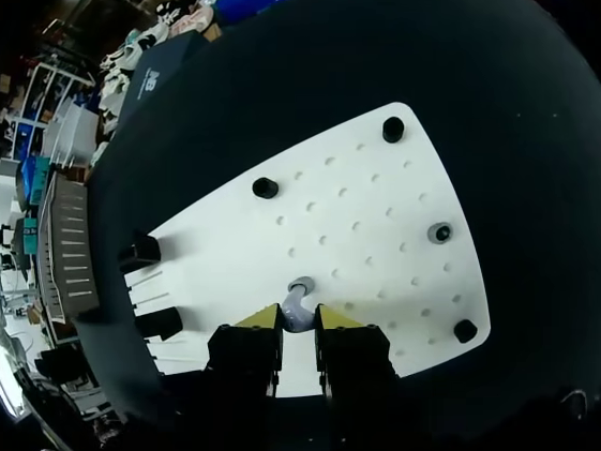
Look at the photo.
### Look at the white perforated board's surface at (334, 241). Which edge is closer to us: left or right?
right

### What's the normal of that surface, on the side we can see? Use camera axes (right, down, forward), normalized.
[-0.31, -0.03, -0.95]

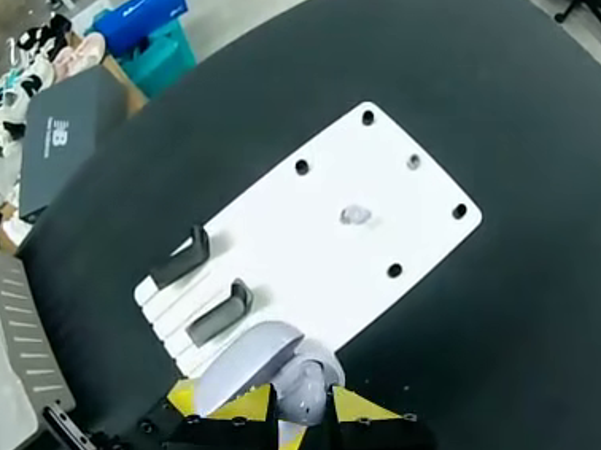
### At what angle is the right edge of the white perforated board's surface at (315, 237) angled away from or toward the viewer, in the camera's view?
5 deg toward

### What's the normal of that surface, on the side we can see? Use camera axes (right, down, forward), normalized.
[-0.12, -0.26, -0.96]

